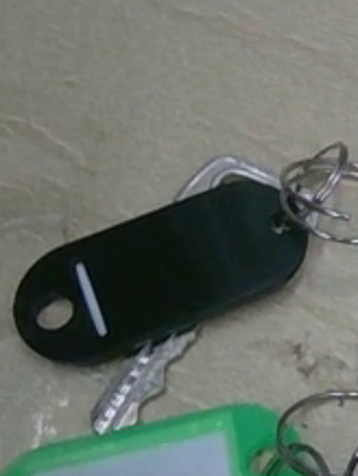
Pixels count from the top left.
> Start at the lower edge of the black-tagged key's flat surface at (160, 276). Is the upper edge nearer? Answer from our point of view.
No.
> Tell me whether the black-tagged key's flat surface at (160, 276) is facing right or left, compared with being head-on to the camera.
Left.
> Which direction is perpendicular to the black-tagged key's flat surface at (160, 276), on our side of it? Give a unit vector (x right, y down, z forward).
(-0.20, -0.38, -0.90)
